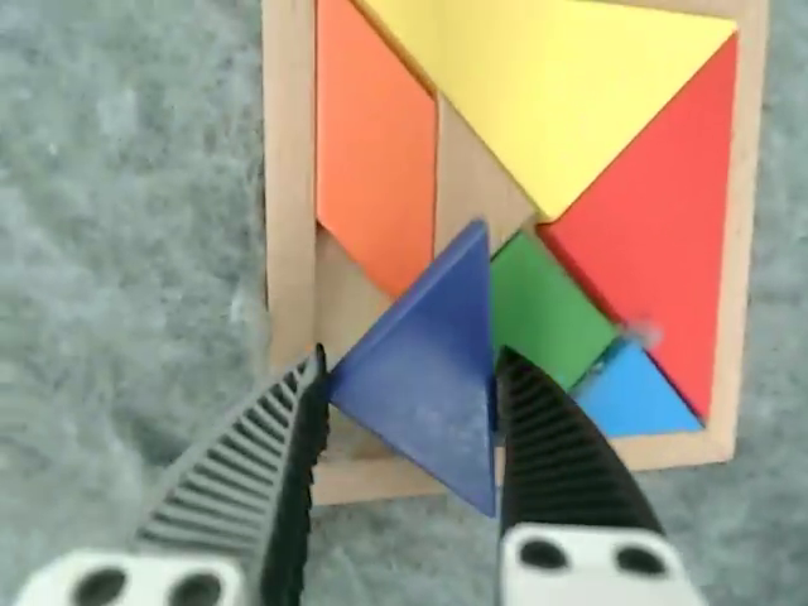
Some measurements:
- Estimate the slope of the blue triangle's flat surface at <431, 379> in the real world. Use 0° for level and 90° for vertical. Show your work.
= Normal (right, down, forward): (0.02, 0.23, -0.97)
Up: (0.25, 0.09, -0.97)
Result: 15°
